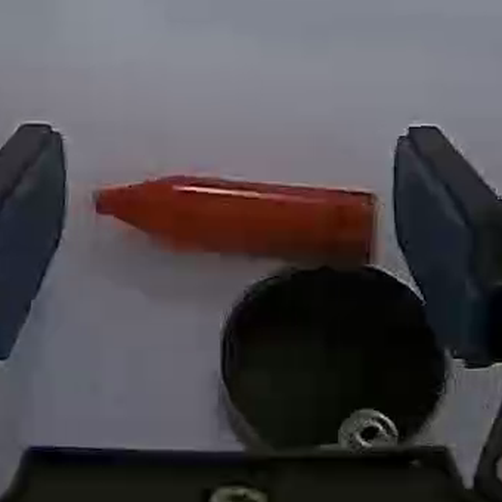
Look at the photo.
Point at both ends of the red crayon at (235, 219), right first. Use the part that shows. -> (377, 233) and (93, 201)
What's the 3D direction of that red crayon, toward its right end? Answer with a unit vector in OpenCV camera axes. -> [0.99, 0.11, 0.02]
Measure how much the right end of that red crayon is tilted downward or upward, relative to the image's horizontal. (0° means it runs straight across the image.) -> down by 6 degrees
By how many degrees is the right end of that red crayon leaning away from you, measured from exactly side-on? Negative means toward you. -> 0
